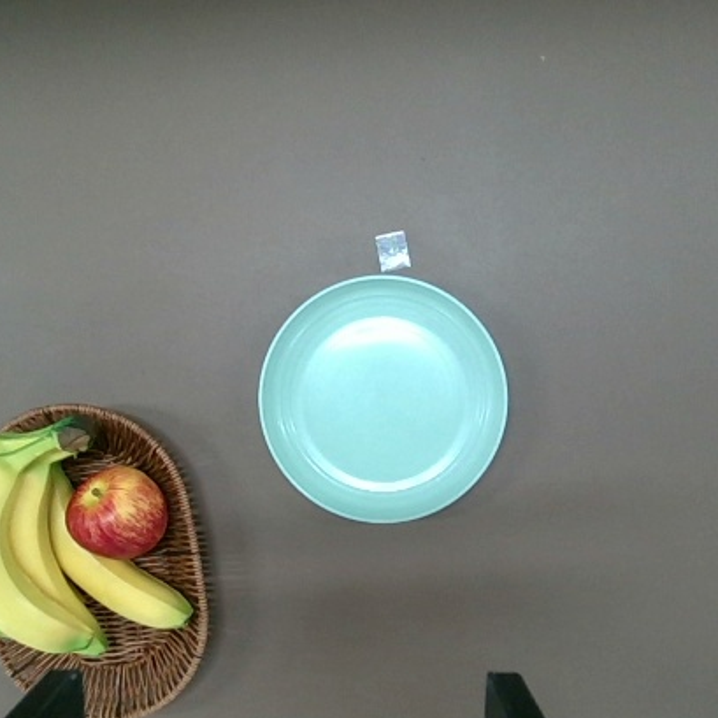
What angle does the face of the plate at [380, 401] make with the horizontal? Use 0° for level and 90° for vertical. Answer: 1°.
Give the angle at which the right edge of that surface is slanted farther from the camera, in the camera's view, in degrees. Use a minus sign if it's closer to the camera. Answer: -2
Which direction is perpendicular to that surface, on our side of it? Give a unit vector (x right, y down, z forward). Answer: (-0.06, -0.01, -1.00)
